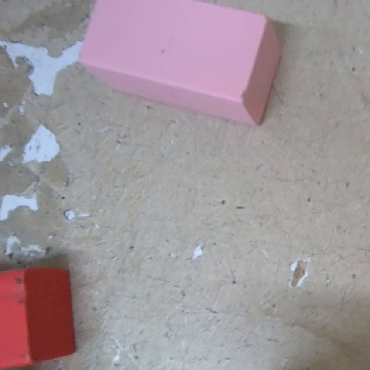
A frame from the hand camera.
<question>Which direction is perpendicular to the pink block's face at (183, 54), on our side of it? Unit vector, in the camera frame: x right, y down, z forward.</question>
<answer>x=-0.52, y=-0.28, z=-0.81</answer>
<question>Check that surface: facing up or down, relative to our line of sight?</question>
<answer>up</answer>
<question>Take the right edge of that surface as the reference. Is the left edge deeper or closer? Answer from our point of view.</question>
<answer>deeper</answer>
